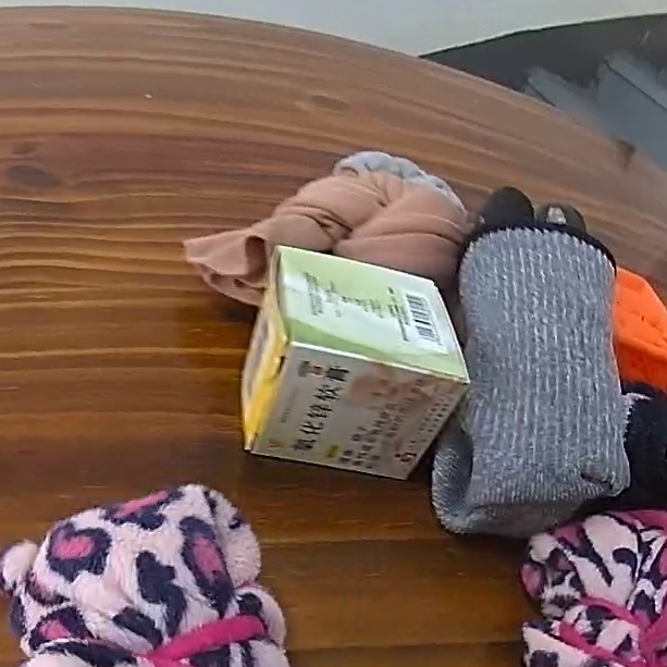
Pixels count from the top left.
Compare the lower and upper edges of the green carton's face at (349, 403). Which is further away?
lower
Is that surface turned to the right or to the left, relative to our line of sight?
right
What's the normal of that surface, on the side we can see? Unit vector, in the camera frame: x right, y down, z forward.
(0.10, 0.64, -0.77)
